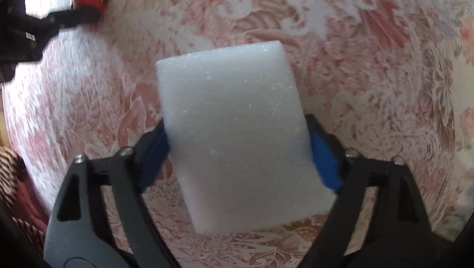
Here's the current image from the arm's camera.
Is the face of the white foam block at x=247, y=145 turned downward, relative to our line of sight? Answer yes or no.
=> Yes.
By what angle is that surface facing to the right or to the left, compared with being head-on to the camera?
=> To the right by 4 degrees.
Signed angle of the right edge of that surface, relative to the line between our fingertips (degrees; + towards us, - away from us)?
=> -2
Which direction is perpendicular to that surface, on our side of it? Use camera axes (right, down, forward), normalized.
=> x=0.02, y=0.13, z=-0.99
